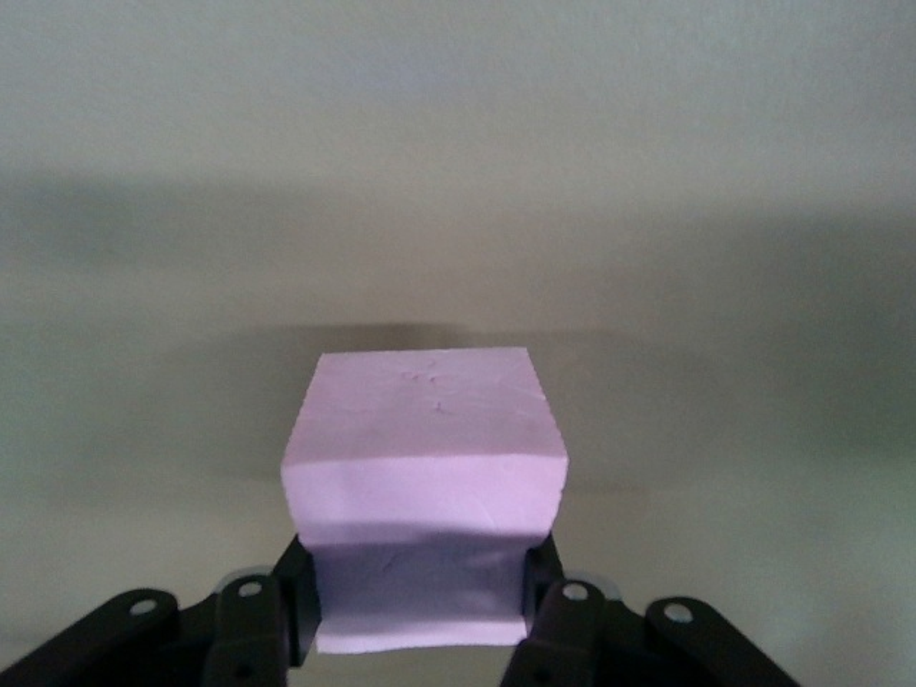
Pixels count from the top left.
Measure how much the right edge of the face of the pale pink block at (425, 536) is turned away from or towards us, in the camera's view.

0 degrees.

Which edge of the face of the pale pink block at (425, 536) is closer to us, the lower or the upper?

The upper edge.

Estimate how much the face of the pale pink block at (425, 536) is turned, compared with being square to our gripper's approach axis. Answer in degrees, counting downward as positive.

19

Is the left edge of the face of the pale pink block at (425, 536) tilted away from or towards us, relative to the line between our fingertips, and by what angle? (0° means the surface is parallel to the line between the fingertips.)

Towards us by 2 degrees.

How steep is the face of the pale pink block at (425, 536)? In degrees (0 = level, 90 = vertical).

3 degrees.

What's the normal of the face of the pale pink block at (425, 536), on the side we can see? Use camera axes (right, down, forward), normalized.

[0.04, 0.40, -0.92]

